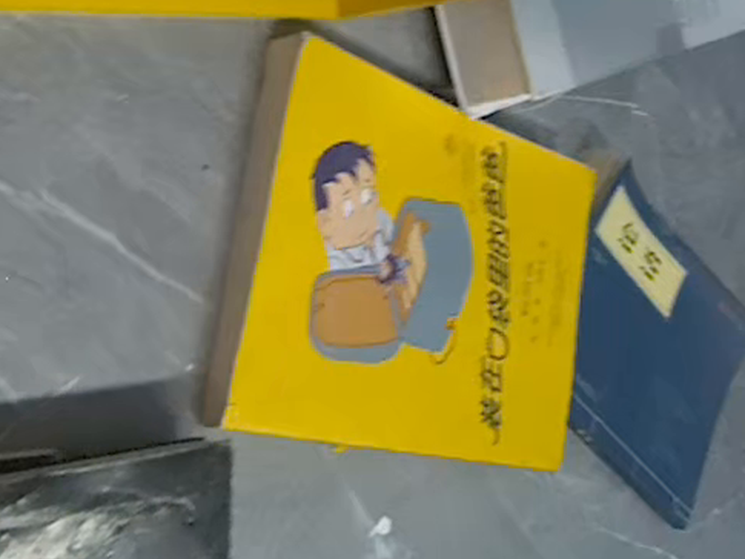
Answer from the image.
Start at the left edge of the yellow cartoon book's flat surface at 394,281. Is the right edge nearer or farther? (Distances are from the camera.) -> farther
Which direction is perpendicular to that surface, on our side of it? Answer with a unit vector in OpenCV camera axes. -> (0.70, 0.05, -0.72)
